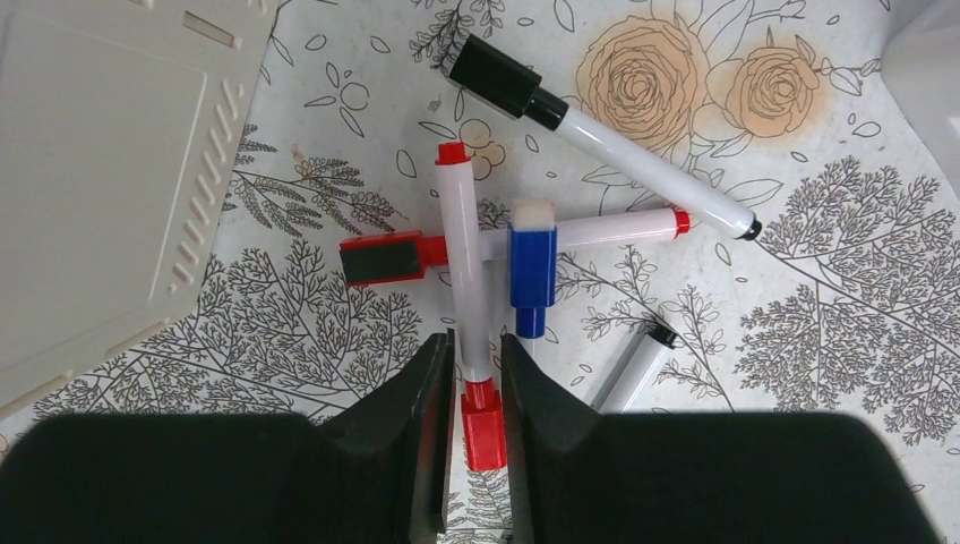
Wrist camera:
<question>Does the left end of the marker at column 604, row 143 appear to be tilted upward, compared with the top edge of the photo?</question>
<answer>Yep</answer>
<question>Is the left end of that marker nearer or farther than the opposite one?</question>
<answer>Nearer</answer>
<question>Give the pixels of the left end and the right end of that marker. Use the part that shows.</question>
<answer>column 457, row 55 and column 757, row 236</answer>
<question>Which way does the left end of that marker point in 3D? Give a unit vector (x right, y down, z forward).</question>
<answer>[-0.88, -0.45, -0.18]</answer>
